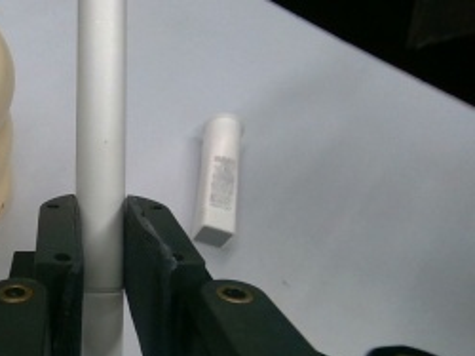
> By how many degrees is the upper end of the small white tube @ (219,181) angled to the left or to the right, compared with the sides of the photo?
Right by 5°
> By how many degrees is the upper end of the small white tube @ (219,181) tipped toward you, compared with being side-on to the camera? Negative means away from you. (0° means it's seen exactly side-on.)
-41
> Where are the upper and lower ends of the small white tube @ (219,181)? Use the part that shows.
(225,113) and (212,246)
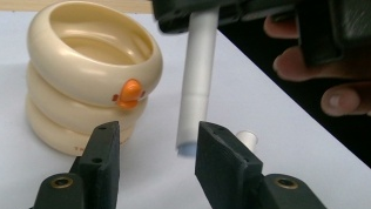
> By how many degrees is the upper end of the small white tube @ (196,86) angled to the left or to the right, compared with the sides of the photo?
Right by 9°
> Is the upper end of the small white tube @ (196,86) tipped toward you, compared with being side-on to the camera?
No
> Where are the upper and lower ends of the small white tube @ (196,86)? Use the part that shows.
(207,7) and (185,156)
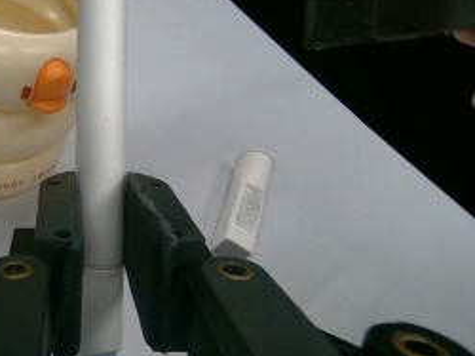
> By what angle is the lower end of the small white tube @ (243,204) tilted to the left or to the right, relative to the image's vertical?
Left by 14°
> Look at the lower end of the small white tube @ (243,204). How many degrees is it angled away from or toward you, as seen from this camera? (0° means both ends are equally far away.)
Toward by 46°
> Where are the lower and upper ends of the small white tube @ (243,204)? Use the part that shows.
(230,258) and (256,150)
